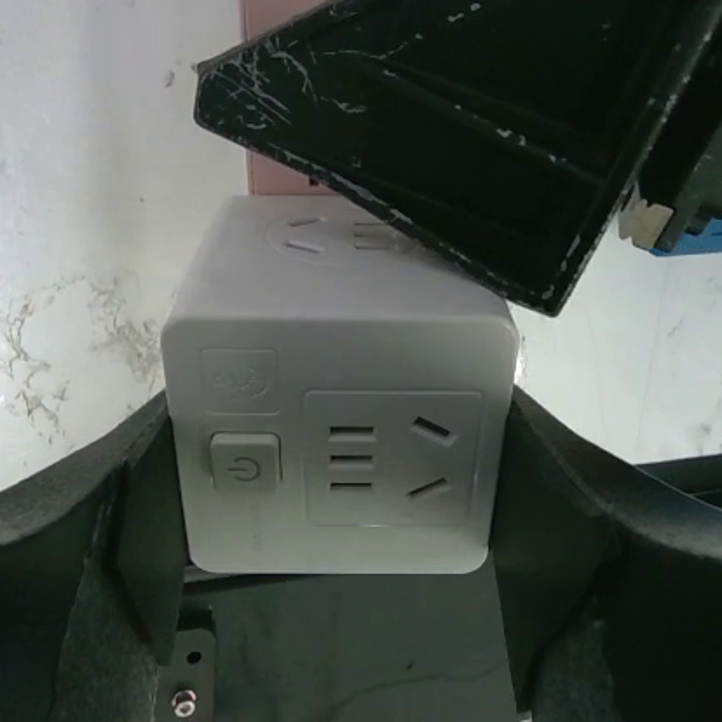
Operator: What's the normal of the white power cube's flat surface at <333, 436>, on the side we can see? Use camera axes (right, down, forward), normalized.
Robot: [0.05, 0.48, -0.87]
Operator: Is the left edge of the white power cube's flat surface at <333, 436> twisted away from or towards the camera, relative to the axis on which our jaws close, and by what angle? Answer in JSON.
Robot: {"direction": "towards", "degrees": 2}
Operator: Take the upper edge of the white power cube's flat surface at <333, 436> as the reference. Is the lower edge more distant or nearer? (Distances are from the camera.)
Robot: More distant
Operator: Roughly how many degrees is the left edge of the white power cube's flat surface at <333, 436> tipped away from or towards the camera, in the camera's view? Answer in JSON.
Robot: {"direction": "towards", "degrees": 1}
